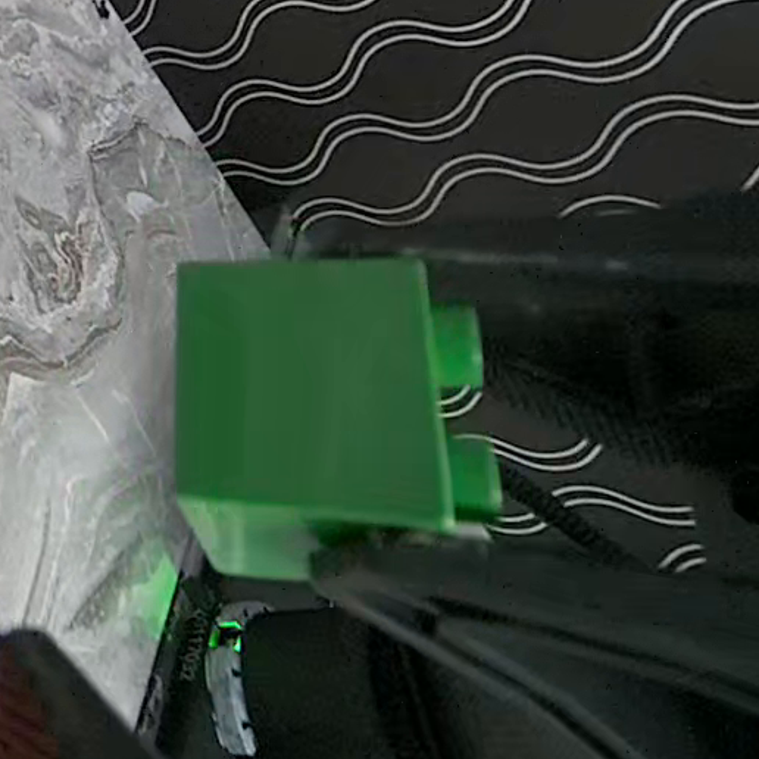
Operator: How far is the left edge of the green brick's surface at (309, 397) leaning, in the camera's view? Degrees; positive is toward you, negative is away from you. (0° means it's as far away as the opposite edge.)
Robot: -4
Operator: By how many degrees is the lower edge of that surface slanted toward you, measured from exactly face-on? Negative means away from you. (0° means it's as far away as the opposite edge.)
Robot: 20
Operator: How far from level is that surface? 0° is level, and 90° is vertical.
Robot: 68 degrees
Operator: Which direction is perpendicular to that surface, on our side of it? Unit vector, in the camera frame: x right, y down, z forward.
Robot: (-0.02, -0.35, -0.94)
